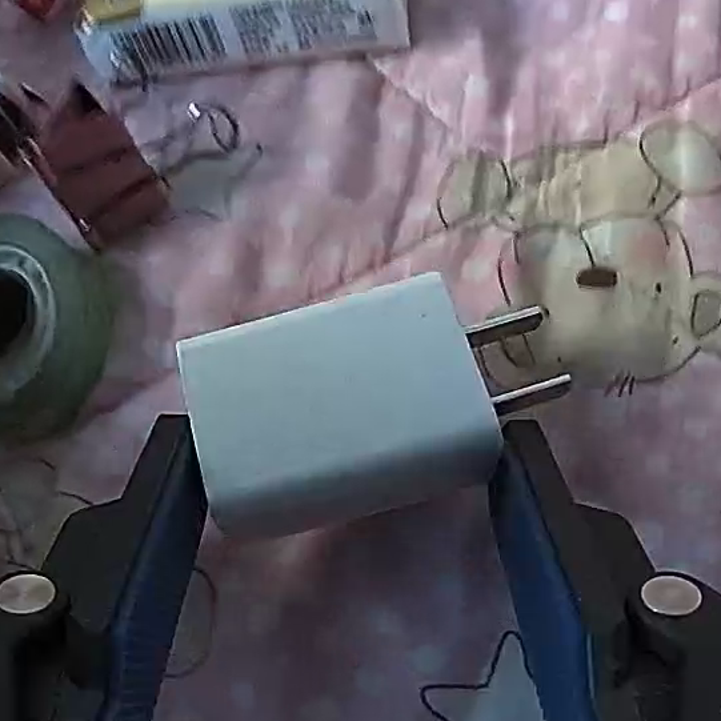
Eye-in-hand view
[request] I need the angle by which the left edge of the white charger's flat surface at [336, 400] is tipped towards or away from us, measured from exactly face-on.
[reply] 5 degrees away
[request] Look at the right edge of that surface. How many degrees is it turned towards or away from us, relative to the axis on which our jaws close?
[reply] 4 degrees towards
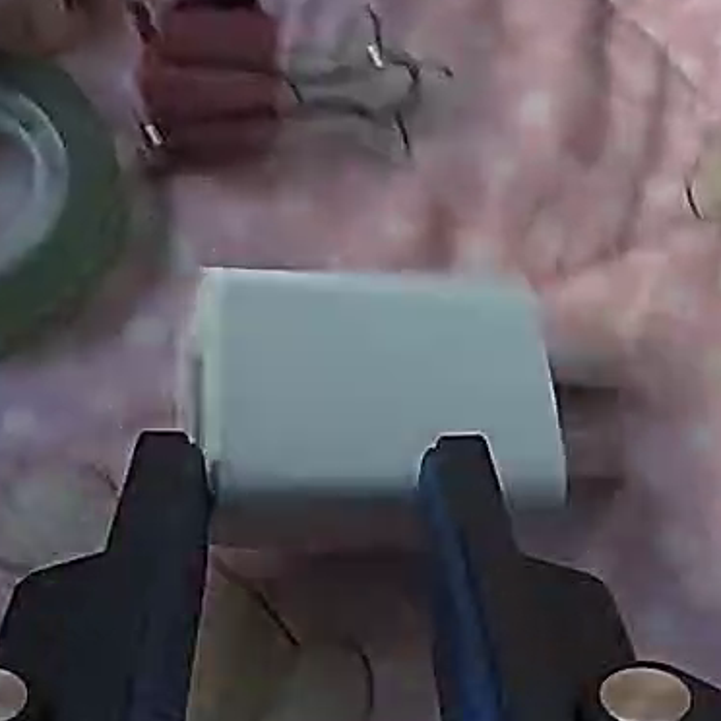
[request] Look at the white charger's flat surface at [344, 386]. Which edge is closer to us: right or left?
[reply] left
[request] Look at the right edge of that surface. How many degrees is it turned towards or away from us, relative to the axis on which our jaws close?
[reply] 6 degrees away
